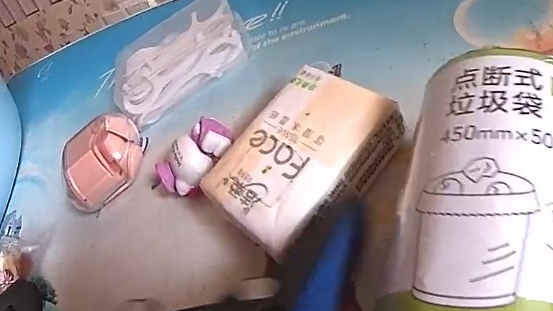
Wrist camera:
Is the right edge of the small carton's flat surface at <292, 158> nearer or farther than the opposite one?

nearer

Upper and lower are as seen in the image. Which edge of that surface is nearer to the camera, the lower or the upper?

lower

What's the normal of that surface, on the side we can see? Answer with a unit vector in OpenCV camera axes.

[-0.47, -0.53, -0.70]

